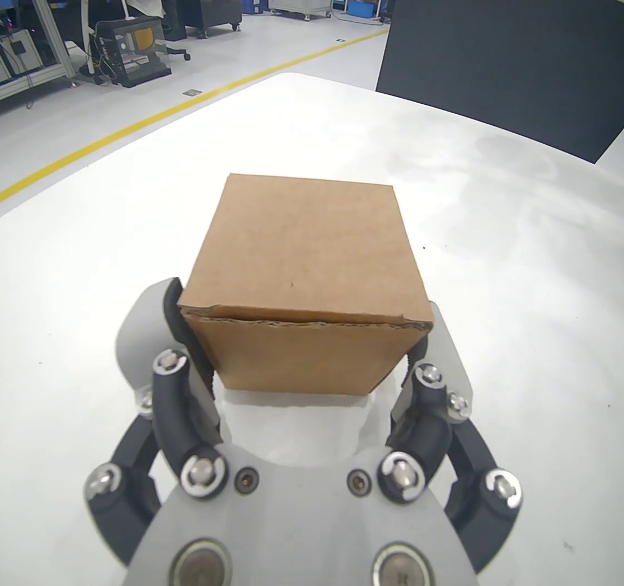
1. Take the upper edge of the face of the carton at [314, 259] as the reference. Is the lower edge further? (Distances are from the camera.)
no
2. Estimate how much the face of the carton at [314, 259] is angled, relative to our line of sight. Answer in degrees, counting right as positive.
6
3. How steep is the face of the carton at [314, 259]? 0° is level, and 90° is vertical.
1 deg
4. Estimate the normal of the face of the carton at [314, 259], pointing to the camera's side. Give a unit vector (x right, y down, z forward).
(0.07, -0.57, -0.82)
